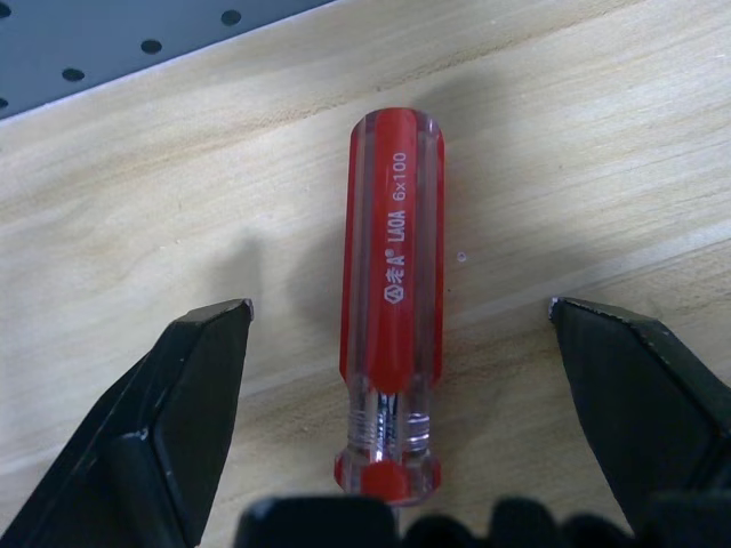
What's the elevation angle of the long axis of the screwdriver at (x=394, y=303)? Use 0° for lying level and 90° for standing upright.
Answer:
2°
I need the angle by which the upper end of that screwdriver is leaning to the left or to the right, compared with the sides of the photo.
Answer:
1° to the right
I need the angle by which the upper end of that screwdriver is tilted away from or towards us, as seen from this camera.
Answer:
6° away from us
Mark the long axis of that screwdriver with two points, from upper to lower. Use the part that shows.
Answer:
(x=397, y=108) and (x=389, y=506)
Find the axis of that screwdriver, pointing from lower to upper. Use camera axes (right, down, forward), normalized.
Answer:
x=0.03, y=-0.99, z=0.16
